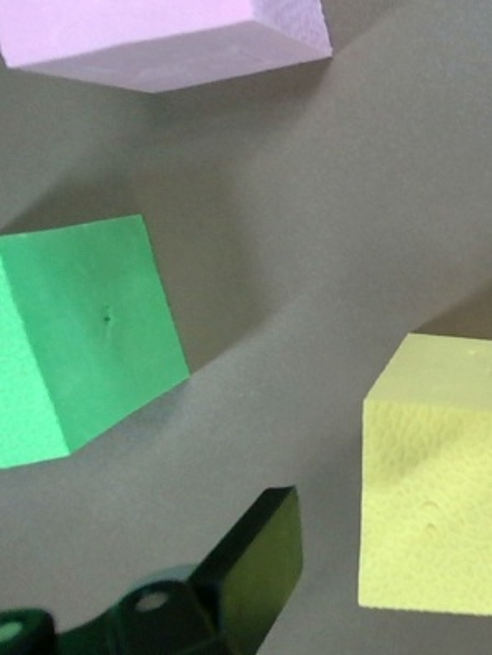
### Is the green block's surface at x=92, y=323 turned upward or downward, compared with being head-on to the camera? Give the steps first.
Normal (right, down, forward): (0.87, -0.16, -0.46)
Result: Up

